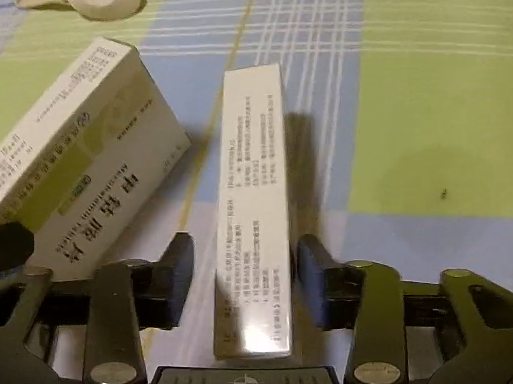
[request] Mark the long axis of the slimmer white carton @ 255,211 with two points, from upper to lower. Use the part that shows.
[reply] 252,64 and 257,358
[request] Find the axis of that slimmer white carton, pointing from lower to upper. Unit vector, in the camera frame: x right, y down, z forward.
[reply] (-0.02, -0.82, 0.57)
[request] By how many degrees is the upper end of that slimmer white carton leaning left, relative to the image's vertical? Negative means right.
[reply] 1
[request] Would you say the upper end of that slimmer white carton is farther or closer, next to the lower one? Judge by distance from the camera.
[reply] Farther
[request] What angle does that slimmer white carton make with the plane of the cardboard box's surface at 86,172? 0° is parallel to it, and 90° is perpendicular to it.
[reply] 37°
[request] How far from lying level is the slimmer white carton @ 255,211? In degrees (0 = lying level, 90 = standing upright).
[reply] 8°
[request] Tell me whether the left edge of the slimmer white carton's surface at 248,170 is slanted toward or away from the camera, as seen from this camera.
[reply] Away
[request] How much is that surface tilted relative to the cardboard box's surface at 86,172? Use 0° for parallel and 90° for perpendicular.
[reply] 84°
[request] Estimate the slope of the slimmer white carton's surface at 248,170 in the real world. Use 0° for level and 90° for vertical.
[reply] 8°
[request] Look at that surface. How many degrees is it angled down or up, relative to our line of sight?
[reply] 35° up
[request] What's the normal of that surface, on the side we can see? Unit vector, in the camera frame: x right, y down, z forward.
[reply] (-0.15, -0.53, -0.83)
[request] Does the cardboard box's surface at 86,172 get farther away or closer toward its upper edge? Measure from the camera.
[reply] Closer
